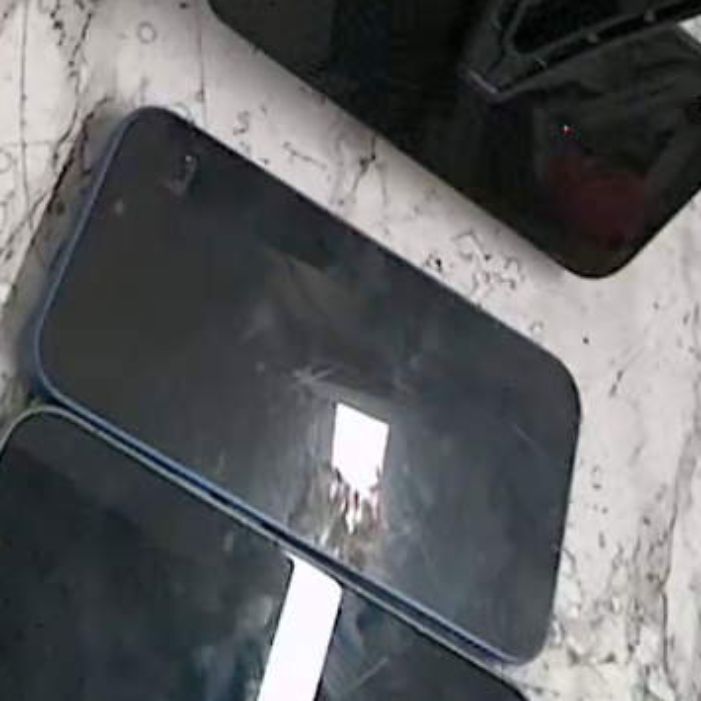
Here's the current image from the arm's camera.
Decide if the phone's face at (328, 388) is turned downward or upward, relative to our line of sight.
Up

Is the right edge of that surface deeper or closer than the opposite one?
Deeper

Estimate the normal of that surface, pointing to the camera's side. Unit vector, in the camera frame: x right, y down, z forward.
(0.52, -0.19, -0.83)

